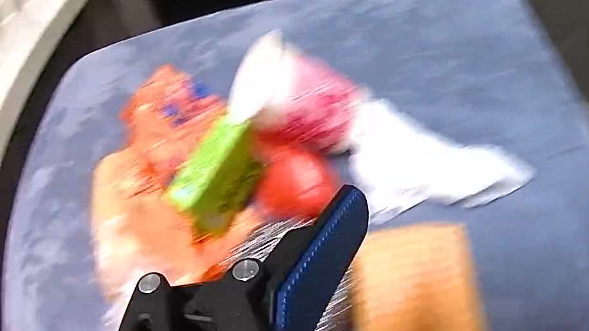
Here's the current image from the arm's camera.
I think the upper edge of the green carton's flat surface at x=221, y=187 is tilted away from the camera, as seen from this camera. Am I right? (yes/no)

no

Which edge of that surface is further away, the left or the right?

right

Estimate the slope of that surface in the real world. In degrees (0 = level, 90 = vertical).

84°

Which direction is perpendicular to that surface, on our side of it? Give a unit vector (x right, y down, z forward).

[0.77, 0.18, -0.61]

